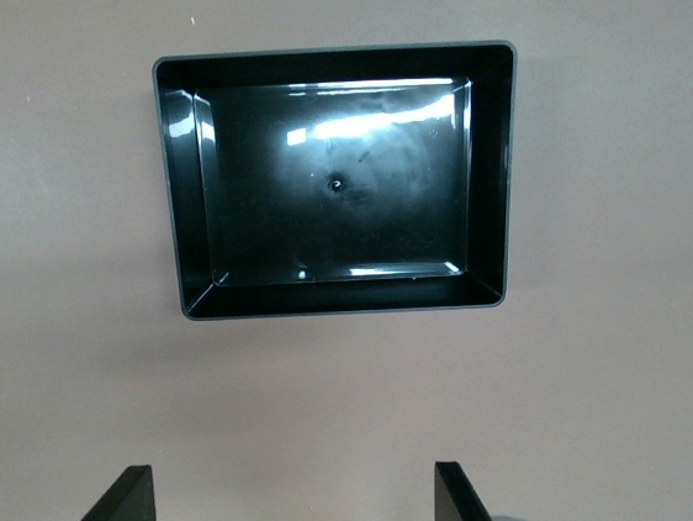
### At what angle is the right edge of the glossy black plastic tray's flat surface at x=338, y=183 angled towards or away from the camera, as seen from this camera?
2° away from the camera.

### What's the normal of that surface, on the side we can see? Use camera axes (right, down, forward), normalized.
(0.05, 0.19, -0.98)

